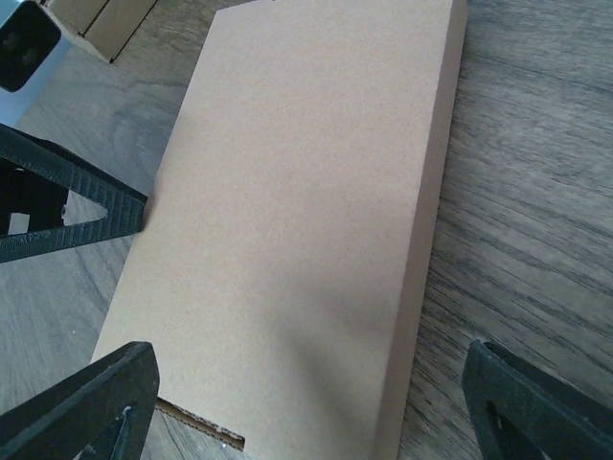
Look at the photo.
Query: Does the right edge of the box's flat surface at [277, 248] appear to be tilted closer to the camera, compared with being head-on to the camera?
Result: yes
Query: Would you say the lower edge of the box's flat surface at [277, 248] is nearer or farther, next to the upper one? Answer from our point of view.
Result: nearer
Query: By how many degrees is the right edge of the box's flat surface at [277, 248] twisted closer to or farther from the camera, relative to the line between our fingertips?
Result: closer by 26 deg
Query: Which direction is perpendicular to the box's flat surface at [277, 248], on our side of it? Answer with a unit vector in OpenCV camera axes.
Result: x=-0.44, y=-0.34, z=-0.83
